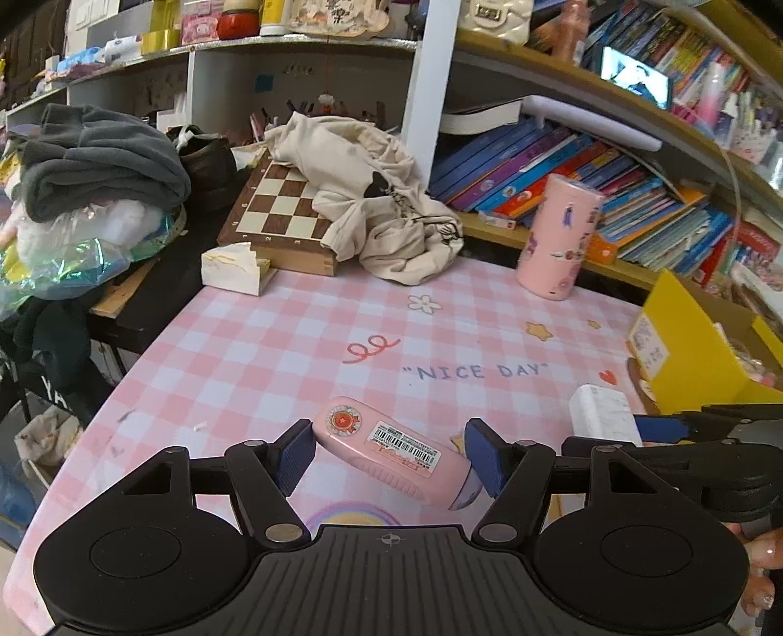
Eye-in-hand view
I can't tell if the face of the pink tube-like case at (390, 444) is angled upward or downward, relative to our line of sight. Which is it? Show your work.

Normal (right, down, forward): (0.11, -0.68, -0.72)
Result: up

